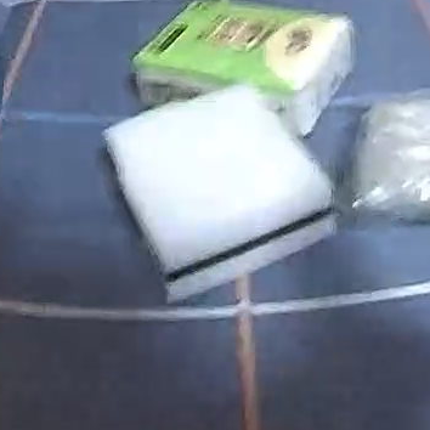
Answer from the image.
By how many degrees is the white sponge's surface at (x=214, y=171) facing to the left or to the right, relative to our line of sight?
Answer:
9° left
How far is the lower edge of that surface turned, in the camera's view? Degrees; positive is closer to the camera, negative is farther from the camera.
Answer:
37
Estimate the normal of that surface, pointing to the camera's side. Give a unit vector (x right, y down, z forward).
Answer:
x=-0.13, y=-0.56, z=-0.82
